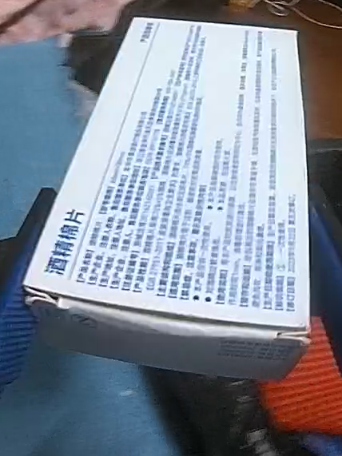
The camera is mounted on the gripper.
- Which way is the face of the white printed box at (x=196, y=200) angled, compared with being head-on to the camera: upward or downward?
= Up
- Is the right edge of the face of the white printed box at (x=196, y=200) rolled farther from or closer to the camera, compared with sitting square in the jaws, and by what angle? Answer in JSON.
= {"direction": "farther", "degrees": 1}
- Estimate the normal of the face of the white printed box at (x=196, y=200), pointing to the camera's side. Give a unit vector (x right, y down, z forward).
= x=0.02, y=-0.55, z=-0.84
